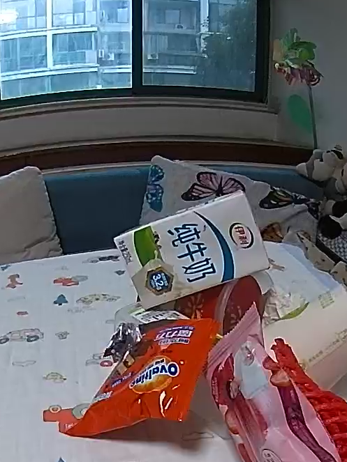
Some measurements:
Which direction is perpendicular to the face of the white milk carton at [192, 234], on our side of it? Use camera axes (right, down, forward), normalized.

(-0.10, 0.15, -0.98)

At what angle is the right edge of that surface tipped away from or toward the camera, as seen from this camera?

3° toward the camera

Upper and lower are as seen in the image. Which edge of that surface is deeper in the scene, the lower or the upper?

the lower edge

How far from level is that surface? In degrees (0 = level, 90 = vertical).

83°

